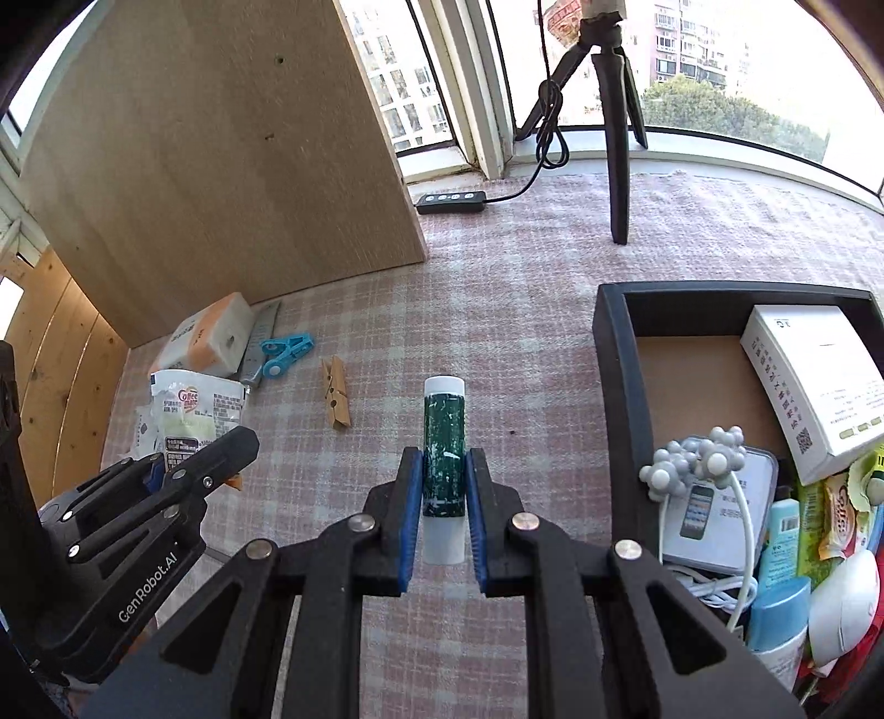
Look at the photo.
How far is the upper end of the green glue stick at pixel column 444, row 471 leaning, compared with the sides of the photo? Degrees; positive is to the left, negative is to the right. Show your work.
Ends: upper column 443, row 375; lower column 444, row 565
Result: 0

